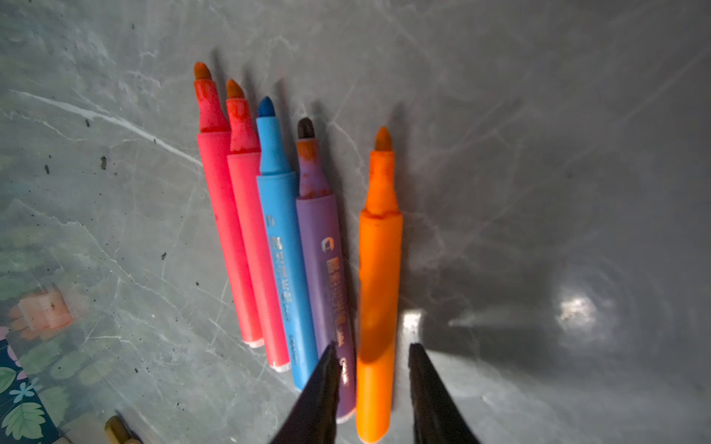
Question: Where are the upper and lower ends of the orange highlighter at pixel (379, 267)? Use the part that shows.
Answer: (385, 127) and (373, 443)

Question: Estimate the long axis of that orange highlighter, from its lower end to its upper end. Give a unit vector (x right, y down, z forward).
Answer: [0.01, -0.96, -0.27]

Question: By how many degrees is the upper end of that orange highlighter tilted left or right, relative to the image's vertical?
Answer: 2° right.

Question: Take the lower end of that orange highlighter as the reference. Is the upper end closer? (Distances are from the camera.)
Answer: Yep.

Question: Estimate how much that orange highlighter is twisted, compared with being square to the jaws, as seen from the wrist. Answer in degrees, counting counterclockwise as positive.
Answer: -2

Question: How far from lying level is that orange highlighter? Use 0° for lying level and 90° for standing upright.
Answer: 3°.

